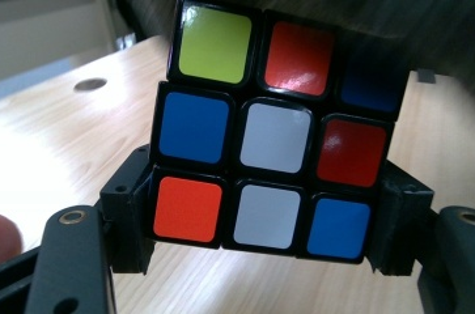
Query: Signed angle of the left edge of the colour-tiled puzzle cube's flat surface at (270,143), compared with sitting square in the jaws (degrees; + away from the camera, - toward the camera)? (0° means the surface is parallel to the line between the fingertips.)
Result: 1
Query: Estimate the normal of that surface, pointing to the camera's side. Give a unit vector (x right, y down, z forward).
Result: [0.04, 0.12, -0.99]
